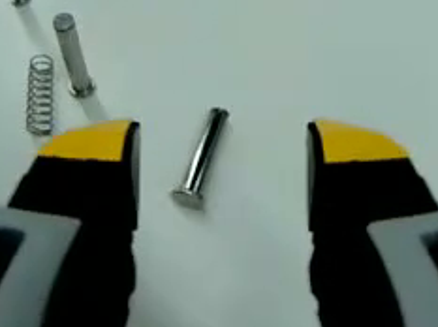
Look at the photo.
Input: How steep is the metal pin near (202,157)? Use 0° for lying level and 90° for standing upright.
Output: 6°
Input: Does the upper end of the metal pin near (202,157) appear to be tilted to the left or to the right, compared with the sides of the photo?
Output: Right
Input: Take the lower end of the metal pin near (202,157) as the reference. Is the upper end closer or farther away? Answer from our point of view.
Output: Farther away
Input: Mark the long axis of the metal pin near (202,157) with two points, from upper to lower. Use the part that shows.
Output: (219,107) and (185,205)
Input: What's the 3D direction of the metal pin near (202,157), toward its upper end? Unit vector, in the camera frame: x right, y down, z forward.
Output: x=0.24, y=-0.82, z=0.52
